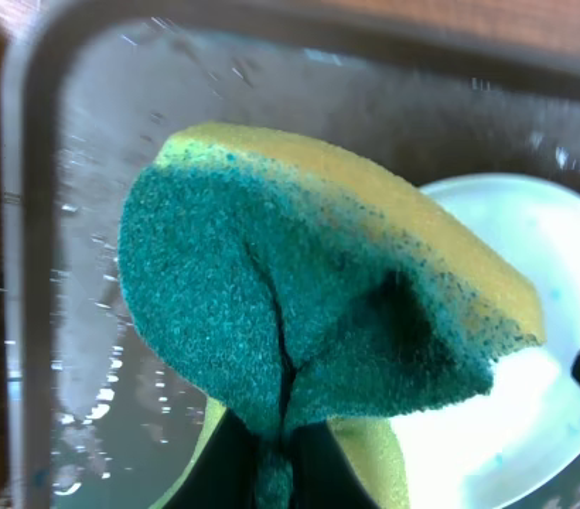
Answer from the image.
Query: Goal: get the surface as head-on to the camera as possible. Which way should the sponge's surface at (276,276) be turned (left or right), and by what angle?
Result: Turn it 11° right.
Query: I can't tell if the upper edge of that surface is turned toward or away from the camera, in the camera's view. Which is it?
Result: Toward.
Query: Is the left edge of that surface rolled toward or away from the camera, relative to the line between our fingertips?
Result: Away.
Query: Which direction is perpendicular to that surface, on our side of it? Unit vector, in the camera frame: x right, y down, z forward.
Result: x=-0.15, y=0.22, z=-0.96
